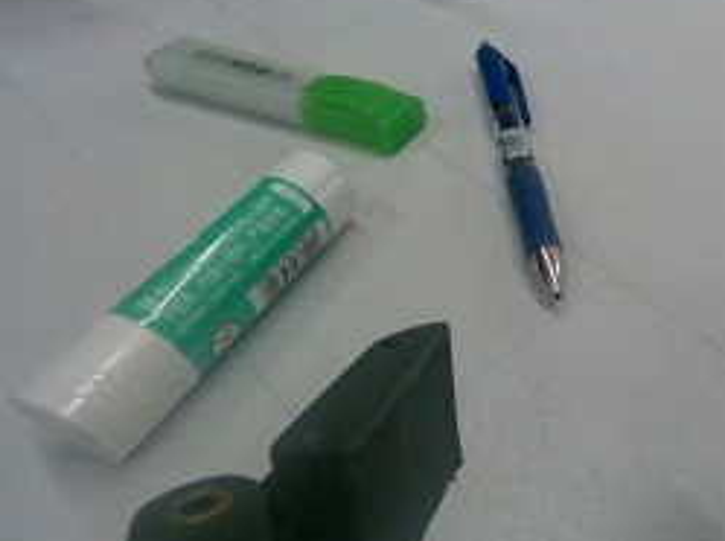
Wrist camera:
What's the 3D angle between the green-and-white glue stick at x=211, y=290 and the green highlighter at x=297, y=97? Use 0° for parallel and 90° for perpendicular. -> 88 degrees
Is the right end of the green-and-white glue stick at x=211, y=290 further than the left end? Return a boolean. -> true
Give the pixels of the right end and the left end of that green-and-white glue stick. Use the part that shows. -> x=338, y=169 and x=57, y=435
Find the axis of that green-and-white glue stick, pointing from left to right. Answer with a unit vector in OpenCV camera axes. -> x=0.56, y=-0.68, z=0.48
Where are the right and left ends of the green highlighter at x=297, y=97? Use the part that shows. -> x=424, y=133 and x=144, y=54
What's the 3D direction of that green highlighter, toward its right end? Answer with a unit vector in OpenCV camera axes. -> x=0.76, y=0.28, z=-0.58
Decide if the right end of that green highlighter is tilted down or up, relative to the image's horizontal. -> down
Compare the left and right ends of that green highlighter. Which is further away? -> the left end
